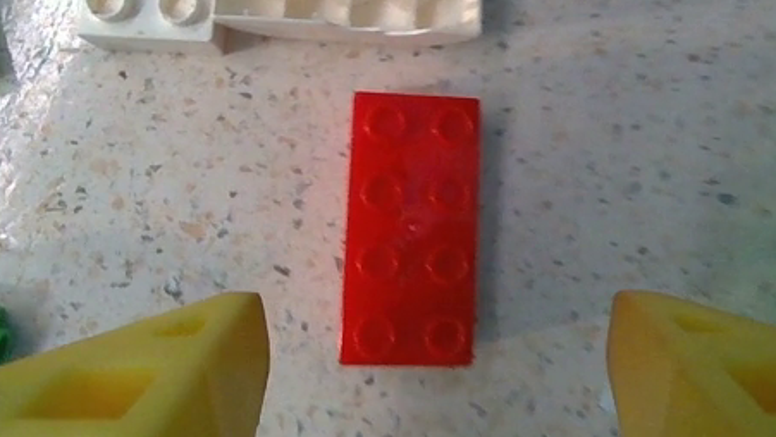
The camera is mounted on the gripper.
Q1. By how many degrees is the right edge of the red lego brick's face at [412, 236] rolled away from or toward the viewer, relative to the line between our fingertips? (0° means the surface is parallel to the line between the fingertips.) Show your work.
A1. Normal (right, down, forward): x=0.14, y=0.06, z=-0.99
Line between the fingertips: x=1.00, y=0.00, z=-0.07
Result: 12 degrees away

